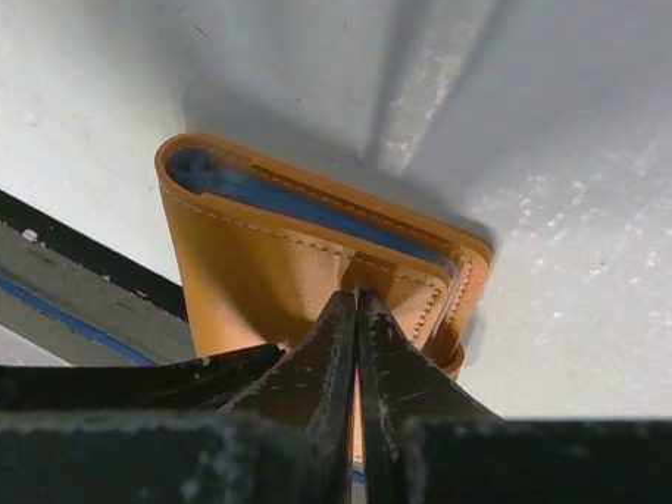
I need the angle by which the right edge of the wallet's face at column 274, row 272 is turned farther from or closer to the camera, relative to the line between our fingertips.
18 degrees closer.

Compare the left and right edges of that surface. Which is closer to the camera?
Right.

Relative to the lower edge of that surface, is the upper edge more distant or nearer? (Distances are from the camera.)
Nearer.

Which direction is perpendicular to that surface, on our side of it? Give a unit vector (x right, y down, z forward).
[-0.34, 0.70, -0.62]

